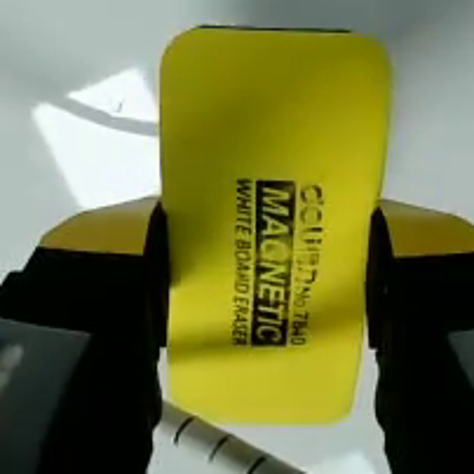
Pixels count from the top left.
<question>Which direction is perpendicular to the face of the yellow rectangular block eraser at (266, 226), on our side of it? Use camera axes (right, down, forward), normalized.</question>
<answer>x=-0.07, y=0.41, z=-0.91</answer>
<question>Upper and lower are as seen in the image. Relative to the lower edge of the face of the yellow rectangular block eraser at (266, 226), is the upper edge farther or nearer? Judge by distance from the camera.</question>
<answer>Nearer.</answer>
